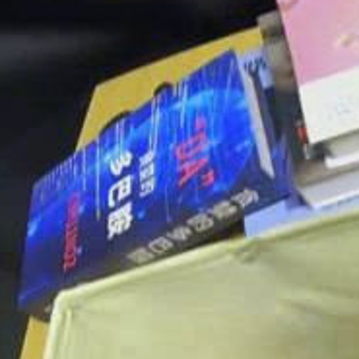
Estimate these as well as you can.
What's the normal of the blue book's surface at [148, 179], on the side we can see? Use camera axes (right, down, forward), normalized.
[-0.67, -0.49, -0.55]
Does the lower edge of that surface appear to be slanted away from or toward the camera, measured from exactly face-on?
toward the camera
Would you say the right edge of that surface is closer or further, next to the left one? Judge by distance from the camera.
closer
